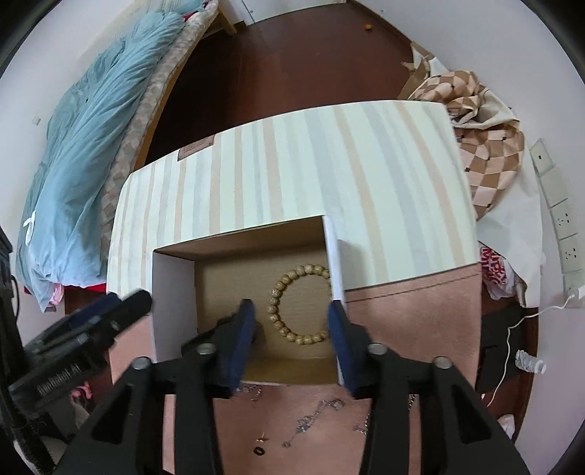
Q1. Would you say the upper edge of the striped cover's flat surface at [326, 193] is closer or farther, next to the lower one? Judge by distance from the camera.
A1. Farther.

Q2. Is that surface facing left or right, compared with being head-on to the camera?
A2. Left.

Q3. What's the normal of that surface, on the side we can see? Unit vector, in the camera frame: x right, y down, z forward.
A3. (-0.28, -0.24, -0.93)

